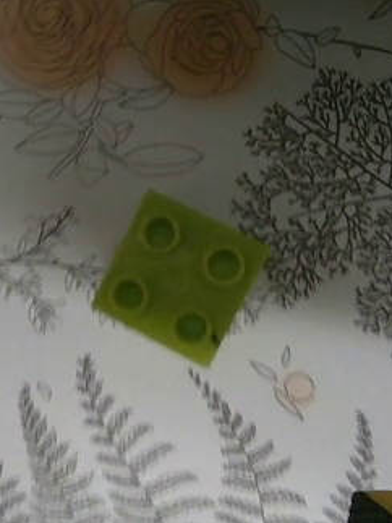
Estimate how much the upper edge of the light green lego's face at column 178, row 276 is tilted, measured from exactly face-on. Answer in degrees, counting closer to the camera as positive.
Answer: 2
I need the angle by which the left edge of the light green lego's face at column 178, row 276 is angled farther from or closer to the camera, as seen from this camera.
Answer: 6° farther.
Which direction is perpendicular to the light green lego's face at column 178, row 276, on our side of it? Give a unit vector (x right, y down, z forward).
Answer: x=-0.07, y=0.02, z=-1.00
